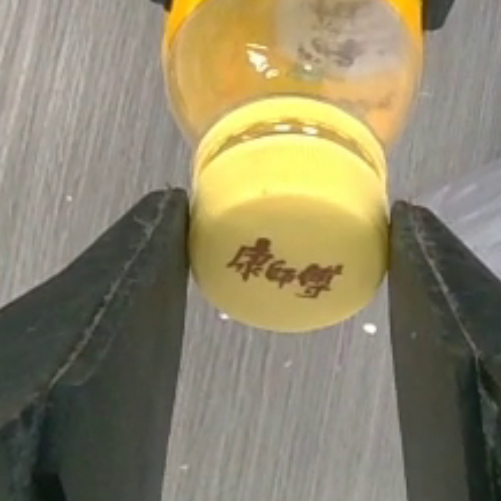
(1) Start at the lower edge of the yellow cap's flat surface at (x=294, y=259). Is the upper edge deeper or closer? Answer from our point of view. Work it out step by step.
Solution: Normal (right, down, forward): [-0.01, 0.58, -0.82]
Result: closer
